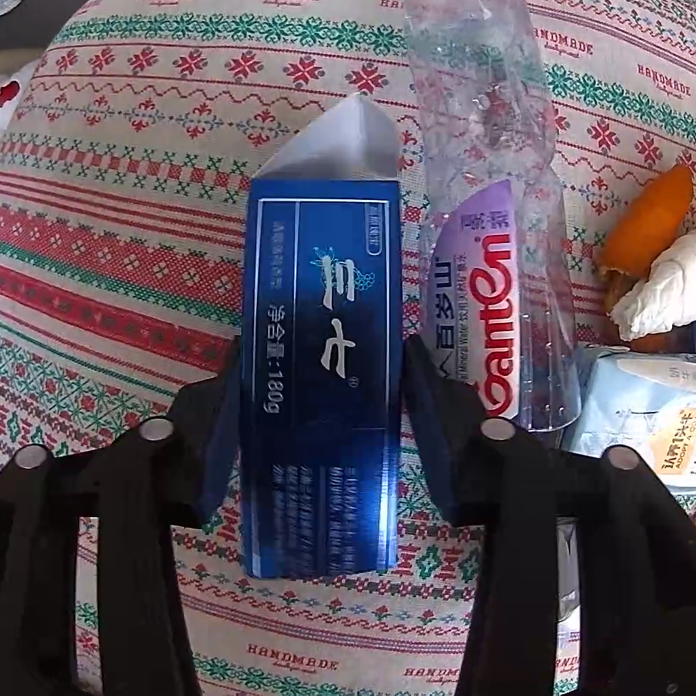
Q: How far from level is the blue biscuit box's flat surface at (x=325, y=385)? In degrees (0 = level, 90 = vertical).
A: 3°.
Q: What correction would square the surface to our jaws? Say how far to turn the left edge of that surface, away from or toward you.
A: Turn it toward me by 1°.
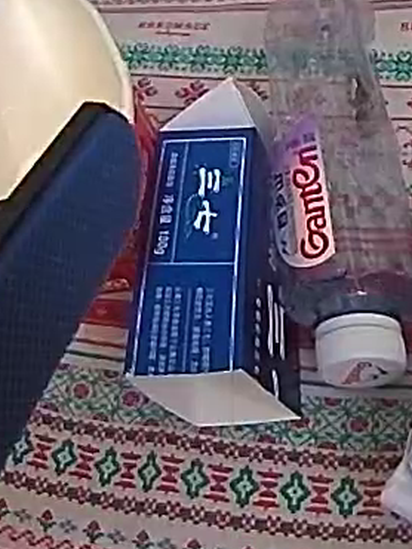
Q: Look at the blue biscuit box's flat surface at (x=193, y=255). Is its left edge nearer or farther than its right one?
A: Farther.
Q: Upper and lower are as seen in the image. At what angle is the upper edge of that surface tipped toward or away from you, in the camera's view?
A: Away by 34°.
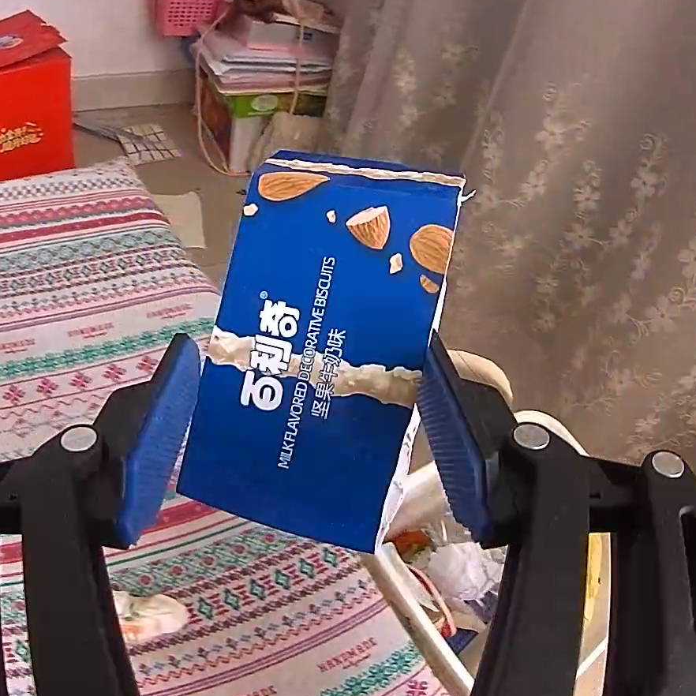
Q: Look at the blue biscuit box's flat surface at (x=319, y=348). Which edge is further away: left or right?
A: Left.
